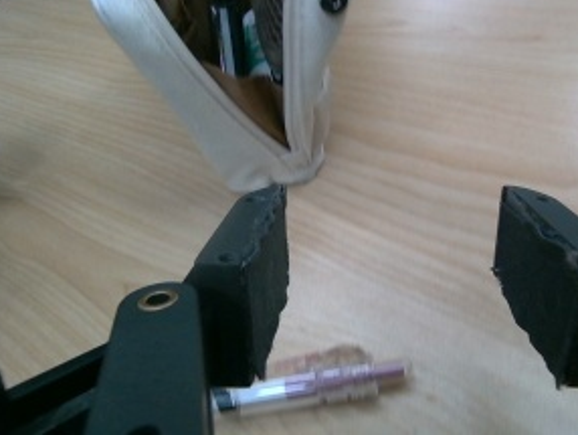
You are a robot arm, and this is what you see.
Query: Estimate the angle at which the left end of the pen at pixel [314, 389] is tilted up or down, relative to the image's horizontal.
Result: 11° down
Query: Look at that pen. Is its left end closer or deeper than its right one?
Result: Deeper
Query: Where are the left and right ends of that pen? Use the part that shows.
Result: [213, 408] and [410, 371]
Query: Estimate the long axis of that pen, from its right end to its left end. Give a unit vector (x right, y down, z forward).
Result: (-0.95, 0.20, 0.22)
